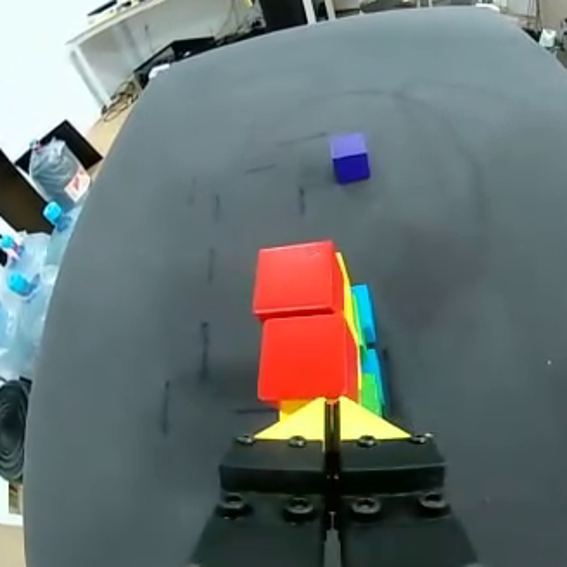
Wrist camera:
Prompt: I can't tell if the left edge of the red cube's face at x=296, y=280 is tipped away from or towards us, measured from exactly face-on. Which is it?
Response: Away from us

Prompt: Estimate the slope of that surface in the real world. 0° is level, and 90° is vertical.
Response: 2 deg

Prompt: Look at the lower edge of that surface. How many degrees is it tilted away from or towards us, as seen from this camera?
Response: Towards us by 33 deg

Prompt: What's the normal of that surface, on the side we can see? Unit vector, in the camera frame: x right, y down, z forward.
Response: (-0.28, -0.51, -0.81)

